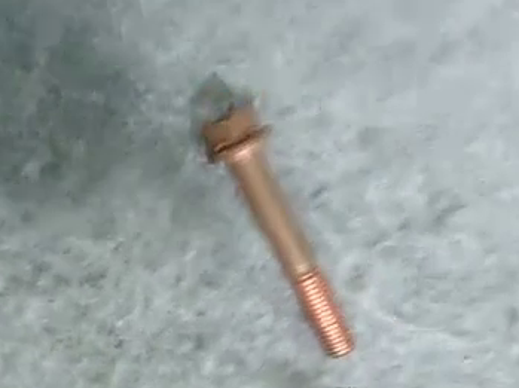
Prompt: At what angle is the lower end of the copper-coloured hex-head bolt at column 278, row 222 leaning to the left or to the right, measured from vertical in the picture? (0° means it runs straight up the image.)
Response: to the right by 27 deg

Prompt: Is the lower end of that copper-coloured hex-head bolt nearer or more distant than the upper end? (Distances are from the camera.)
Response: more distant

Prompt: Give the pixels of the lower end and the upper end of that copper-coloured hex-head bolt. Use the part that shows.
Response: column 344, row 354 and column 206, row 80

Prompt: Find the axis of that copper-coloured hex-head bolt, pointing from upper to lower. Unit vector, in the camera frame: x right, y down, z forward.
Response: (0.46, 0.89, 0.08)

